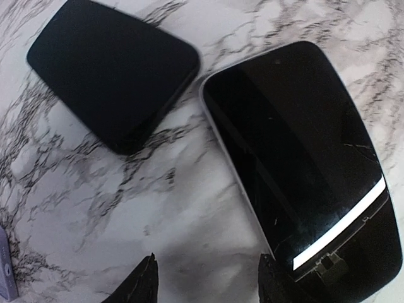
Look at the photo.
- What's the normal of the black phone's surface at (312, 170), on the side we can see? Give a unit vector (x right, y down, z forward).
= (-0.10, -0.09, -0.99)
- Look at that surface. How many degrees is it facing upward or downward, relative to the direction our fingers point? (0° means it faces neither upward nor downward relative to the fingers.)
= up by 29 degrees
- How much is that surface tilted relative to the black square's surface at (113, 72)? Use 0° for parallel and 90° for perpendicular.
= 2 degrees
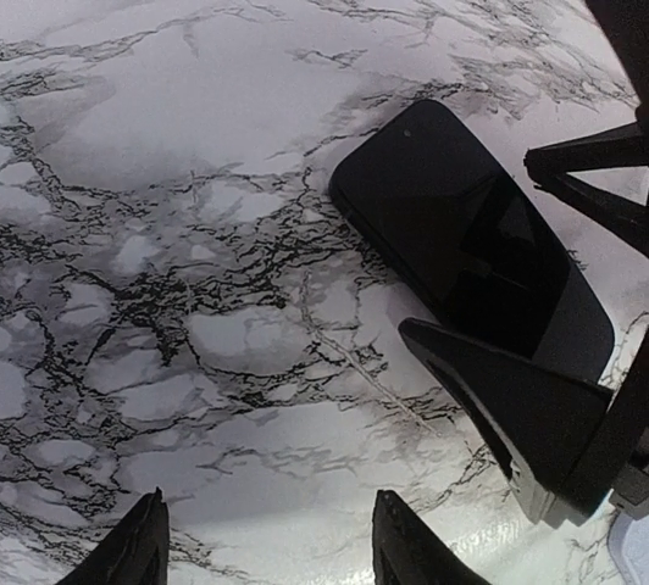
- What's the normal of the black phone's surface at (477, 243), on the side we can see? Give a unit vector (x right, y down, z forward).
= (0.25, -0.15, -0.96)
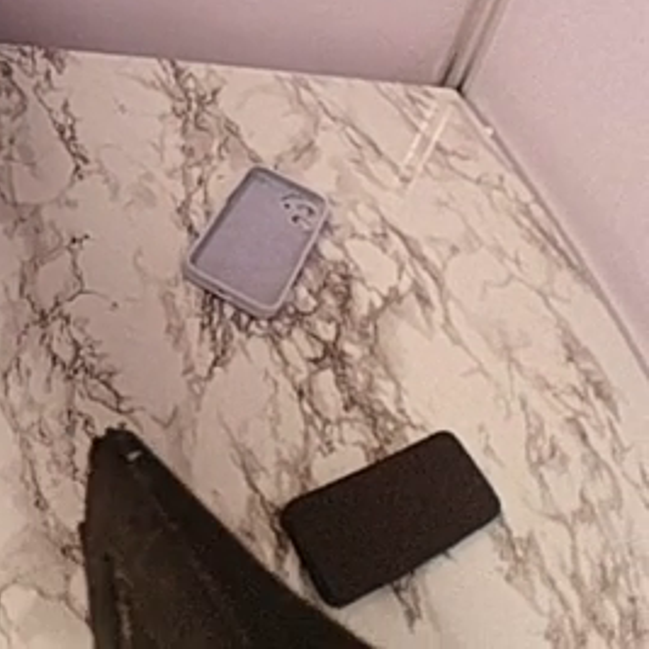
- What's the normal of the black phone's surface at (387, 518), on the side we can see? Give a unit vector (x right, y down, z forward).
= (0.38, -0.66, -0.65)
